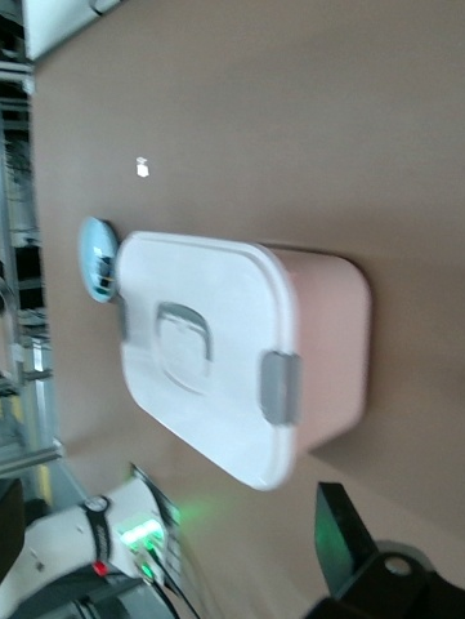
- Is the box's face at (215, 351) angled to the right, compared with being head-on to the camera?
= no
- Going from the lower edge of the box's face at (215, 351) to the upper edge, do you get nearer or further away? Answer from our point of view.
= nearer
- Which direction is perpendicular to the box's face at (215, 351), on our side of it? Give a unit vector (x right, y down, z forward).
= x=-0.79, y=0.15, z=-0.59
